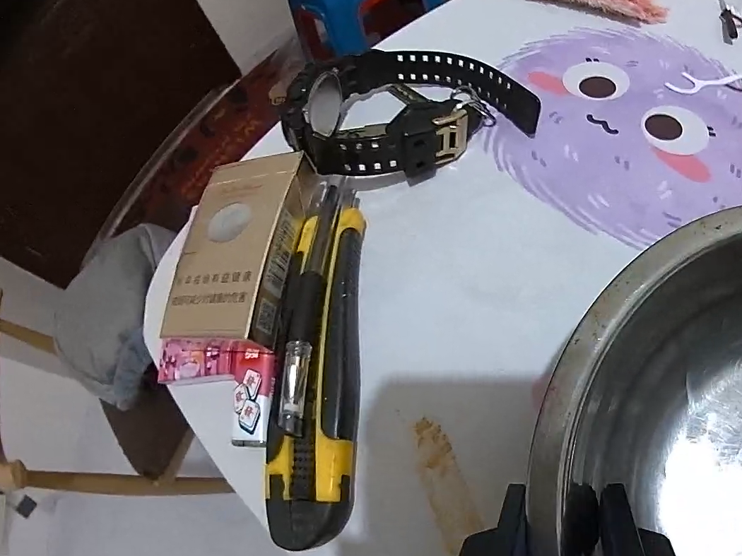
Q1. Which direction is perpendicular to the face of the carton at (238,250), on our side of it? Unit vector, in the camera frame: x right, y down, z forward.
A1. (-0.35, -0.40, -0.85)

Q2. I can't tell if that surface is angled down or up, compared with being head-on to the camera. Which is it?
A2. Up.

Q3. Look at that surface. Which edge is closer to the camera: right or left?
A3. The right edge.

